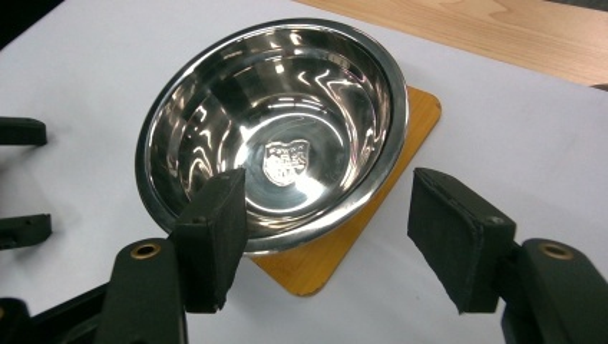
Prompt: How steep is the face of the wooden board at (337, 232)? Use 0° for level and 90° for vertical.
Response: 1 deg.

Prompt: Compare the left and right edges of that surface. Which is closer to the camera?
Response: The right edge.

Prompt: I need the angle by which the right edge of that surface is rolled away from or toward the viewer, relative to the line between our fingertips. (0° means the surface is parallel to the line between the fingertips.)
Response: Toward the viewer by 14 deg.

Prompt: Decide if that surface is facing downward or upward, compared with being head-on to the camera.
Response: Upward.

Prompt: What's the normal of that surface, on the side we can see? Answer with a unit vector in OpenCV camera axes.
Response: [-0.23, -0.45, -0.86]

